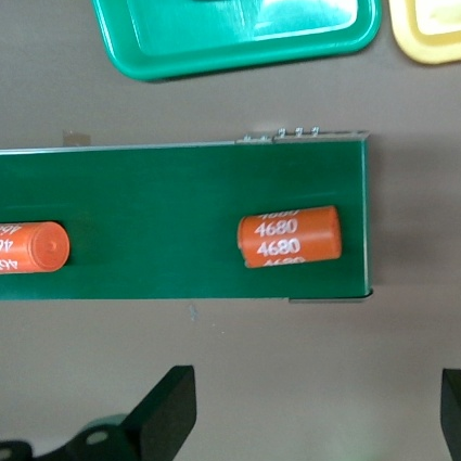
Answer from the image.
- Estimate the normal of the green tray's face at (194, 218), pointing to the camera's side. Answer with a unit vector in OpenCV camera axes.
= [-0.28, 0.34, -0.90]
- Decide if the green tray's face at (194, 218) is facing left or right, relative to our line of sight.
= left
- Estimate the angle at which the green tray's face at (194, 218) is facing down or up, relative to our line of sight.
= down by 20°
